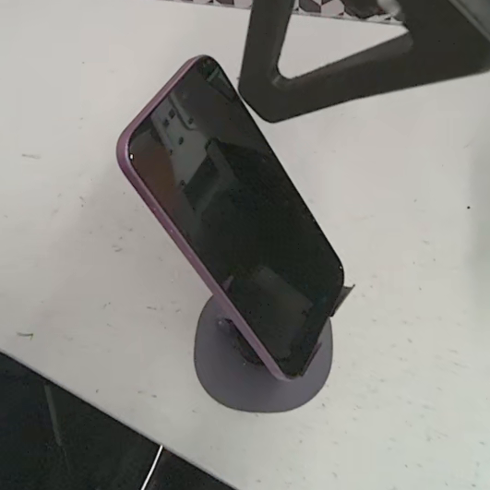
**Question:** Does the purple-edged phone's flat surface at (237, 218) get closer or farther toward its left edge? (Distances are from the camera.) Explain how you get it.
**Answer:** Normal (right, down, forward): x=0.69, y=0.01, z=-0.72
Result: closer

